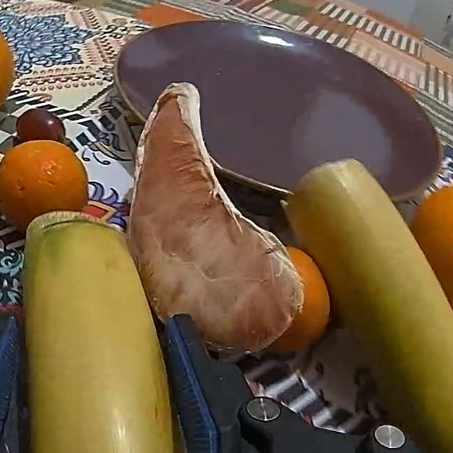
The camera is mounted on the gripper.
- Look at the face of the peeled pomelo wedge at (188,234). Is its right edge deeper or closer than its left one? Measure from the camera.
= Closer
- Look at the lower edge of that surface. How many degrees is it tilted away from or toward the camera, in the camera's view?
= Toward by 21 degrees
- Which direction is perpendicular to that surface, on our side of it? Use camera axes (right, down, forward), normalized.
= (-0.46, -0.32, -0.83)
